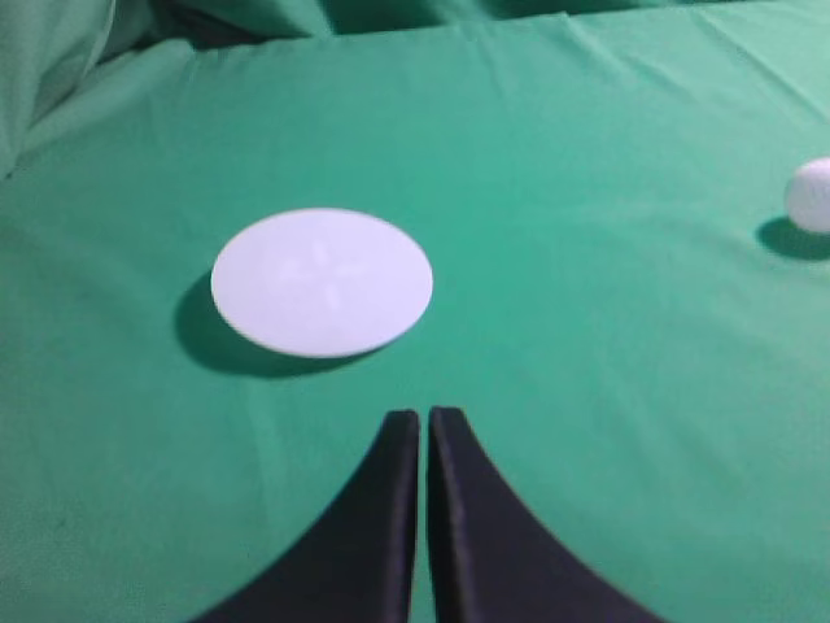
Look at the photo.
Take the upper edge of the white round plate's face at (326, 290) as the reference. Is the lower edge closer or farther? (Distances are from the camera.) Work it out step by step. Normal (right, down, forward): (0.06, -0.71, -0.70)
Result: closer
